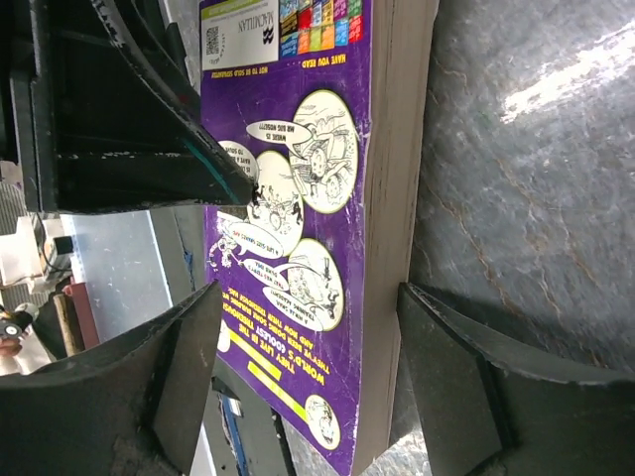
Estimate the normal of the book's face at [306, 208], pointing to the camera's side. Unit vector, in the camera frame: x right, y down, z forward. x=-0.77, y=0.15, z=-0.62
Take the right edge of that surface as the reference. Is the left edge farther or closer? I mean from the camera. farther
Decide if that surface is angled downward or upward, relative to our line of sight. down
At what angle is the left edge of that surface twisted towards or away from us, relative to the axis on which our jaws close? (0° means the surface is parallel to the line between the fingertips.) 51° away
